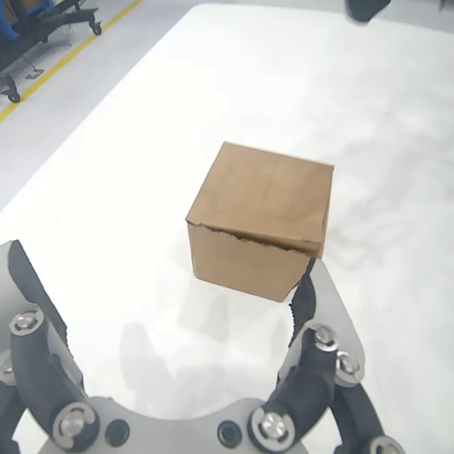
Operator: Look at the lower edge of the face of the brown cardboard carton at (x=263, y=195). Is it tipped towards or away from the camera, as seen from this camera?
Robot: Towards.
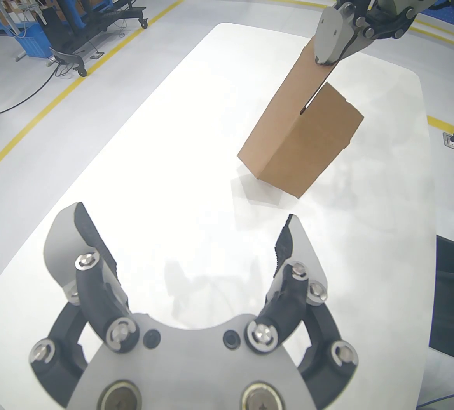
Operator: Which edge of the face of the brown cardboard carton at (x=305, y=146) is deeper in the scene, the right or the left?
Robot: Right.
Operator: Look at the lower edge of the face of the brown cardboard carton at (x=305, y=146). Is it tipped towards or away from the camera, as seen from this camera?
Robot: Away.
